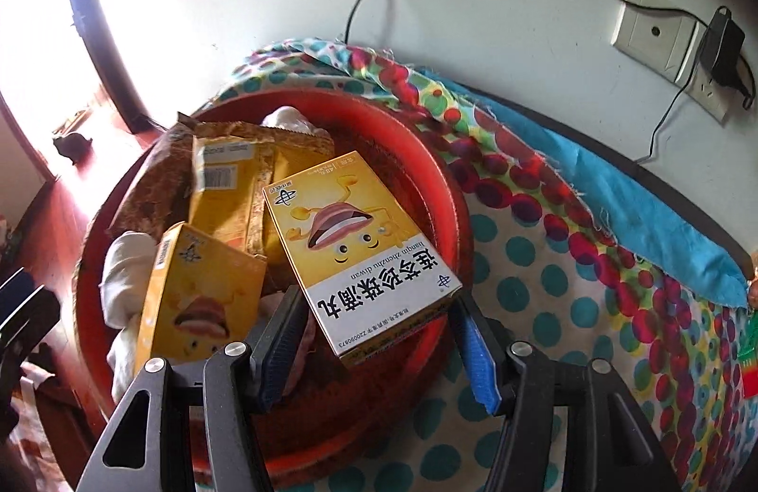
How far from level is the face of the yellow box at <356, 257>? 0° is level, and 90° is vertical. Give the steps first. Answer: Normal (right, down, forward): (0.00, -0.51, -0.86)
Up: (-0.03, -0.48, -0.88)
Result: 3 degrees
